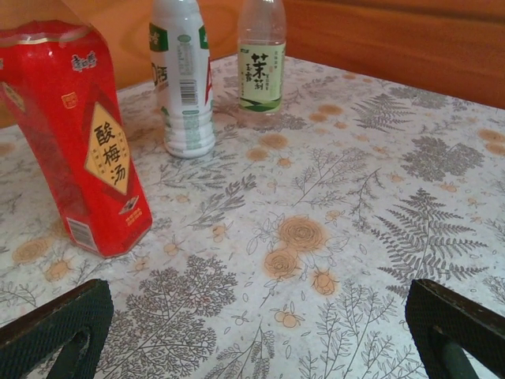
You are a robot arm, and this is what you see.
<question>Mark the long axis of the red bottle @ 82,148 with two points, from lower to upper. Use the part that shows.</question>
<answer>121,253 and 33,21</answer>
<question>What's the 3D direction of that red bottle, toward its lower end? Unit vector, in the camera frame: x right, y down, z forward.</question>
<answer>[0.02, 0.81, 0.58]</answer>
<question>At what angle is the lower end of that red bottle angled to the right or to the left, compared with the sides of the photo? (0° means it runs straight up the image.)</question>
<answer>right by 21 deg</answer>
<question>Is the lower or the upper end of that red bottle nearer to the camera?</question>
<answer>upper</answer>
